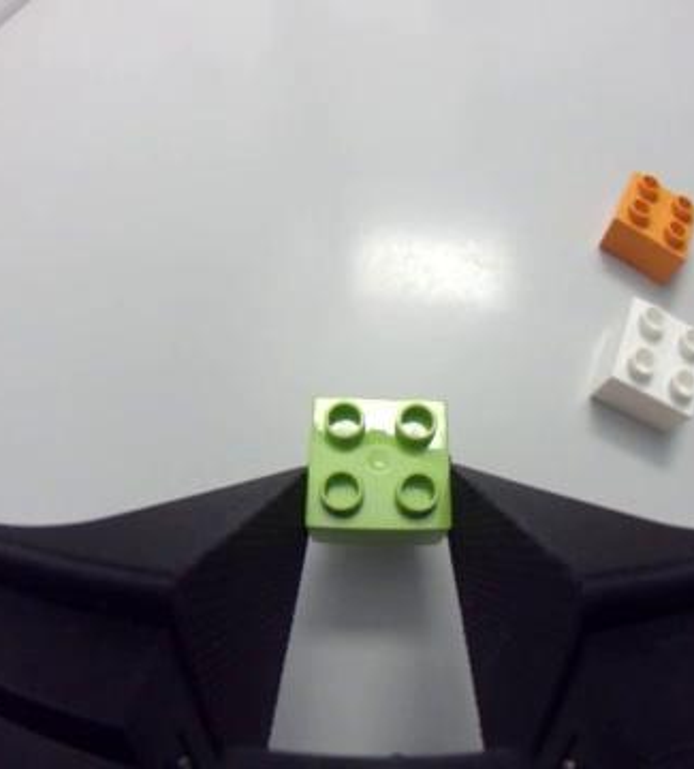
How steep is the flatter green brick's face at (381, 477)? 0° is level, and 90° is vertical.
8°.
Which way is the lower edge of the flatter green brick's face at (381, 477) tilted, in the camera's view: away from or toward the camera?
Toward the camera.
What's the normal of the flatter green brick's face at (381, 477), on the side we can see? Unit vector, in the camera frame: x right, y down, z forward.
x=-0.03, y=-0.45, z=-0.89
